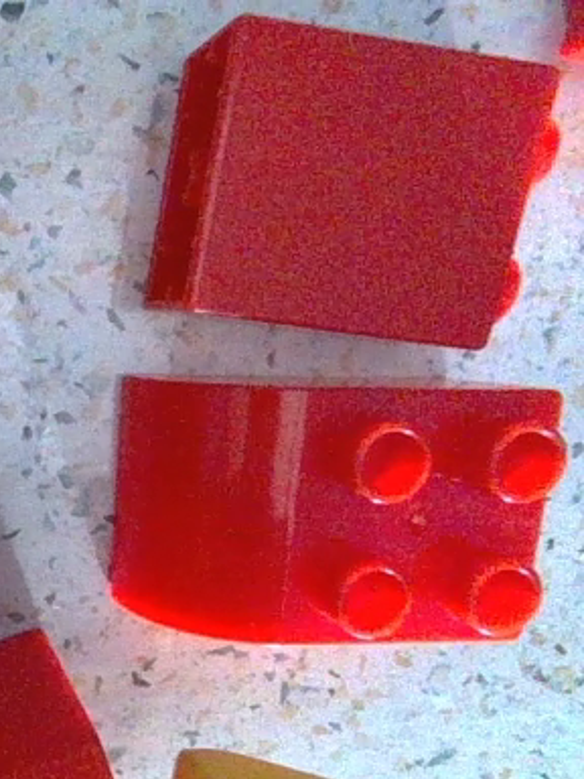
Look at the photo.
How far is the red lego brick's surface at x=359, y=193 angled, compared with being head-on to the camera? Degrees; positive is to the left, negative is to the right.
-30
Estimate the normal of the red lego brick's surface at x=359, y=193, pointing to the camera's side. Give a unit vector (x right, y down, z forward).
[0.45, 0.10, -0.89]
